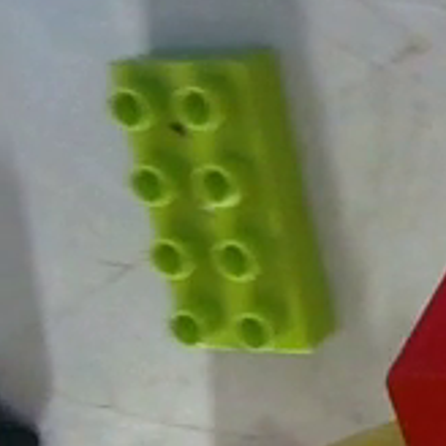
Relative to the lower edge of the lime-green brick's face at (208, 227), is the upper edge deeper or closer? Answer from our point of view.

Closer.

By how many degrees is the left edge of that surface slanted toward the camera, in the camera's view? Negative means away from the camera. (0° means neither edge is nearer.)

-39

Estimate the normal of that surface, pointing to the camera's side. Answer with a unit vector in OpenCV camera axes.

[-0.58, 0.37, -0.73]

